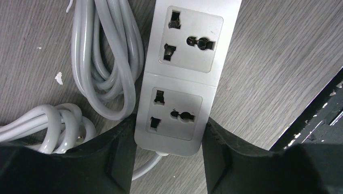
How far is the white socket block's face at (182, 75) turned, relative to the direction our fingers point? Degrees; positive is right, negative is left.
-2
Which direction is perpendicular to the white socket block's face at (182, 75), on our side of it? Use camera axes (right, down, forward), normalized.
[-0.03, 0.25, -0.97]
